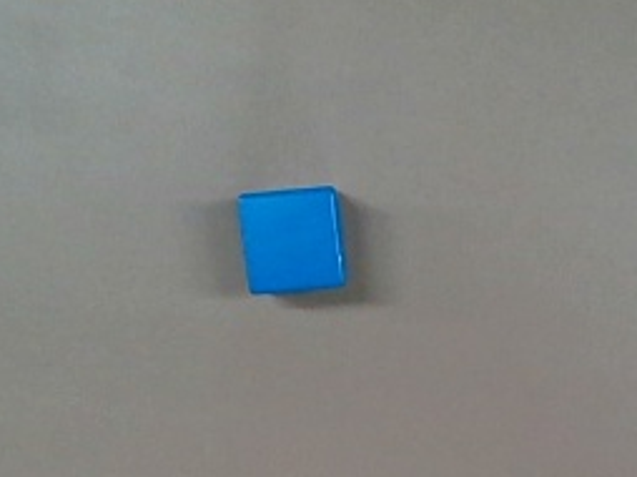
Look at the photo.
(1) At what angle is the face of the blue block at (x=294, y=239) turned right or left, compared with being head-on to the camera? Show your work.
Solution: Normal (right, down, forward): (-0.08, 0.00, -1.00)
Result: 6 deg left.
